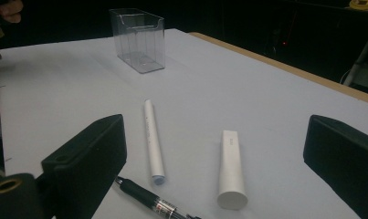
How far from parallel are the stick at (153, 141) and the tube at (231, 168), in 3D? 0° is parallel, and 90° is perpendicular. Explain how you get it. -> Ends: upper (147, 99); lower (158, 185)
Axis, lower to upper (right, down, forward): [-0.21, -0.55, 0.81]
Other ends: upper (229, 130); lower (232, 210)
Other axis, lower to upper: [0.17, -0.53, 0.83]
Result: 22 deg.
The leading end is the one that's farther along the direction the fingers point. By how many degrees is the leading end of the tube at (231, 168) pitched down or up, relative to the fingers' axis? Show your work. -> Ends: upper (229, 130); lower (232, 210)
Axis, lower to upper (right, down, forward): [0.17, -0.53, 0.83]
Fingers: [0.04, -0.31, 0.95]
Result: Up by 14 deg.
